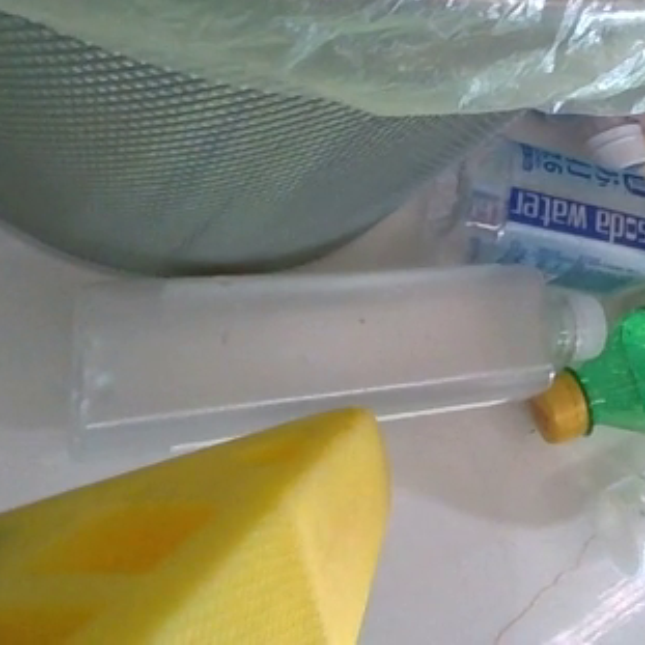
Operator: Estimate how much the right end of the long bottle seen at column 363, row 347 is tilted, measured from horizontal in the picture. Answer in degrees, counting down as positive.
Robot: -5
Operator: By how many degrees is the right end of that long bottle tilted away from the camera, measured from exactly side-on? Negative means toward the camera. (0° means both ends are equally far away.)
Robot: 10
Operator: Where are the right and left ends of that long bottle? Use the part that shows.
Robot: column 606, row 326 and column 69, row 373
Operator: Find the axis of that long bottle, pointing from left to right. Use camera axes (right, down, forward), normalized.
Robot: x=0.99, y=-0.04, z=0.12
